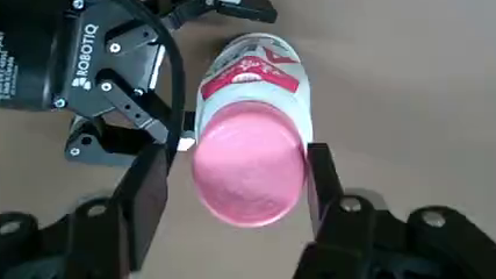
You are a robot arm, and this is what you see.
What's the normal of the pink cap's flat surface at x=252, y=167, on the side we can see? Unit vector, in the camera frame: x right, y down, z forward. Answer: x=-0.07, y=0.12, z=-0.99
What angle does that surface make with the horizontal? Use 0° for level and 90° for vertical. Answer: 11 degrees
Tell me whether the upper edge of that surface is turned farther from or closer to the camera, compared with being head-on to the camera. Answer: closer
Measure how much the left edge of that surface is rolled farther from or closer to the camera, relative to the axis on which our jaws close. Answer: farther by 2 degrees
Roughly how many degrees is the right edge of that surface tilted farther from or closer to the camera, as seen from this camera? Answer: closer by 3 degrees
